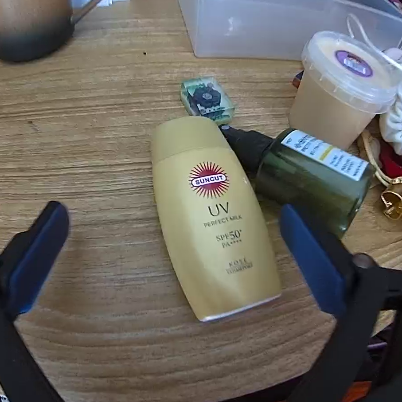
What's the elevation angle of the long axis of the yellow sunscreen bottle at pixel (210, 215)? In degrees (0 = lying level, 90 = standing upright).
4 degrees
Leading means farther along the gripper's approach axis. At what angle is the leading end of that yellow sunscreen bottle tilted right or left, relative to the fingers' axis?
18 degrees left
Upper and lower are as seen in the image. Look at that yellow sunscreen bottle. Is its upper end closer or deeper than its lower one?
deeper
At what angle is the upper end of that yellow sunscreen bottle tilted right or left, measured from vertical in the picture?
19 degrees left
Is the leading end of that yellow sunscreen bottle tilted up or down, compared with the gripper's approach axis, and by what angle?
38 degrees up
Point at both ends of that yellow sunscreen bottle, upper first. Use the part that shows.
(176, 117) and (243, 312)
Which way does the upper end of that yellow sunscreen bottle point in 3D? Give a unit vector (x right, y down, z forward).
[-0.30, -0.89, 0.33]
